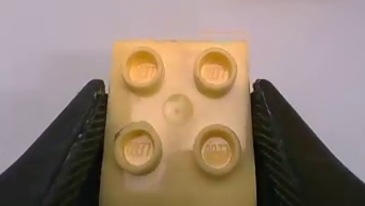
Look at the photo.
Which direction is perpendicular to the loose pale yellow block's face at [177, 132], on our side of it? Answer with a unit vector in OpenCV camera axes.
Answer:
[-0.07, -0.19, -0.98]
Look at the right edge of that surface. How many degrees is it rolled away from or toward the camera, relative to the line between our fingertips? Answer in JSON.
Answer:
{"direction": "toward", "degrees": 5}
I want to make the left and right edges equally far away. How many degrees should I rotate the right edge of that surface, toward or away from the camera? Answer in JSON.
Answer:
{"turn": "away", "degrees": 5}
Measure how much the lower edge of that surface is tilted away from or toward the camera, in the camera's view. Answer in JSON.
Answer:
{"direction": "toward", "degrees": 8}
